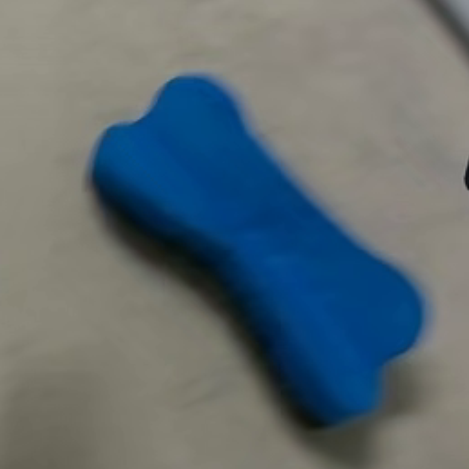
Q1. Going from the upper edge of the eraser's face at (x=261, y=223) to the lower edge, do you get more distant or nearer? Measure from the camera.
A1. nearer

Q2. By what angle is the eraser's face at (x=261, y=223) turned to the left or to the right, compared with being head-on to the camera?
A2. 19° right

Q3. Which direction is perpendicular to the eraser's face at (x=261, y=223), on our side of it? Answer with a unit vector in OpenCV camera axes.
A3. (0.26, -0.40, -0.88)

